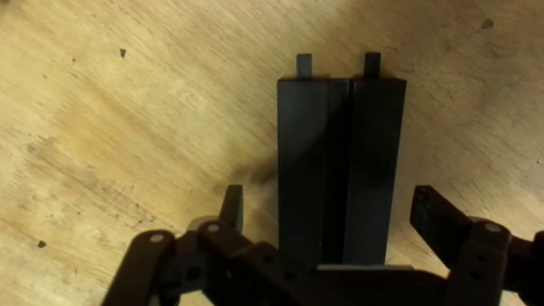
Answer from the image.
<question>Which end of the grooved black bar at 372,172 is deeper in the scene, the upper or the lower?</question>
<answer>Lower.</answer>
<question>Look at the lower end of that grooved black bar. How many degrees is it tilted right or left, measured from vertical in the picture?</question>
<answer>Left by 5°.</answer>
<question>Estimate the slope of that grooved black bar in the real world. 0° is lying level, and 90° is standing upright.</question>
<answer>1°.</answer>
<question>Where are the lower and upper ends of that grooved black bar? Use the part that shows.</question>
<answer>363,267 and 380,78</answer>
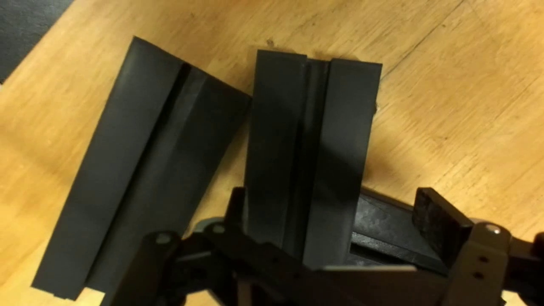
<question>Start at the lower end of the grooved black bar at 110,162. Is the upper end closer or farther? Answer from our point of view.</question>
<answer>Closer.</answer>
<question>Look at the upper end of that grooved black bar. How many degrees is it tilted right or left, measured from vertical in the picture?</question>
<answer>Right by 23°.</answer>
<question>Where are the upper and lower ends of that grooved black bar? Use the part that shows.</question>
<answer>158,47 and 53,296</answer>
